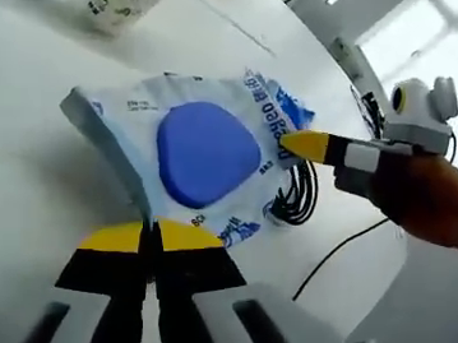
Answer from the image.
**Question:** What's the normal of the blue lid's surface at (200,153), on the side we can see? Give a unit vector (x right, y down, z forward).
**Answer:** x=0.65, y=-0.39, z=-0.65

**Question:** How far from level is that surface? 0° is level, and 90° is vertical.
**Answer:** 7°

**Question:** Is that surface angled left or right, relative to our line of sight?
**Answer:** right

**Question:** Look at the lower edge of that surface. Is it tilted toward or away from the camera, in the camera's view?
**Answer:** toward

